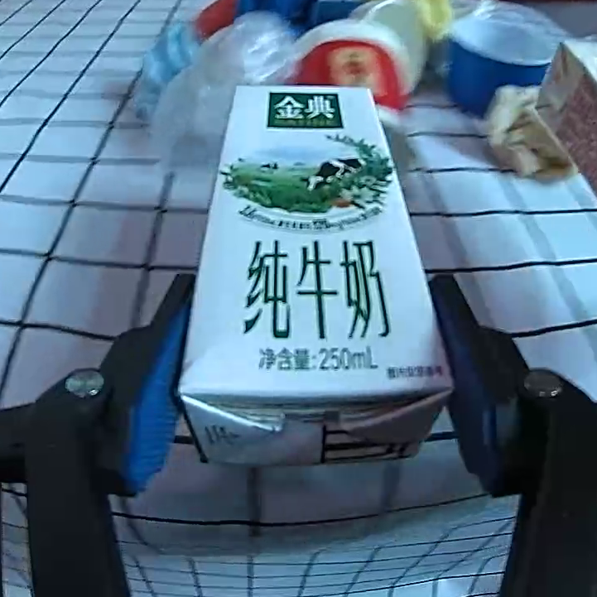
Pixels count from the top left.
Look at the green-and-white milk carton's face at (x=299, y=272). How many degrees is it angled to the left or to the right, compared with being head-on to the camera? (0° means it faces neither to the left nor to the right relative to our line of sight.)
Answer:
To the right by 2 deg.
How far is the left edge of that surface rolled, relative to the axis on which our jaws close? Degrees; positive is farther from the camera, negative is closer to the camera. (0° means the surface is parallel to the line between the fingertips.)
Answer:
-2
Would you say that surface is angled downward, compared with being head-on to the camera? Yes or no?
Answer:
No.
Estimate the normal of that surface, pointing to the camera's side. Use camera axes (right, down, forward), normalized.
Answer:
(0.02, -0.65, -0.76)
